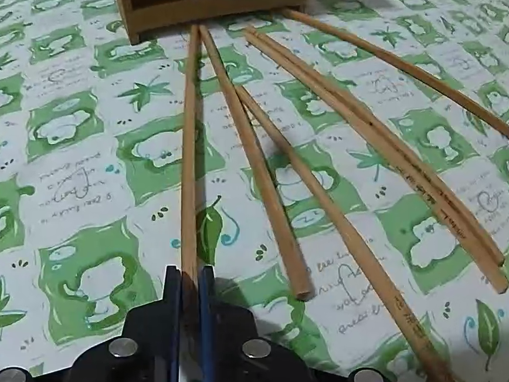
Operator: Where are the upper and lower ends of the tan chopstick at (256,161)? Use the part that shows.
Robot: (200,26) and (305,299)
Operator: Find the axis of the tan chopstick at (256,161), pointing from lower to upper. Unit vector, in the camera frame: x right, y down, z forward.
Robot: [-0.27, -0.79, 0.55]
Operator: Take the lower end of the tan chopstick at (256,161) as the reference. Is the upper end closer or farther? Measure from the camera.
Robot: farther
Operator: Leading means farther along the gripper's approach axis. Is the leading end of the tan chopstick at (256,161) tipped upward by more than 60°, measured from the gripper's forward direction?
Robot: nope
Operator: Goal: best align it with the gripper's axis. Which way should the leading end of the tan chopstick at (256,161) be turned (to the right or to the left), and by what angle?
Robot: turn it 12° to the right
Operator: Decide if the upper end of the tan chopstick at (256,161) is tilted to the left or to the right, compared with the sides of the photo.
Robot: to the left
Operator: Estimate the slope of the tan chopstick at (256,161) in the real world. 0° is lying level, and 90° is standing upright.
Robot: 1°
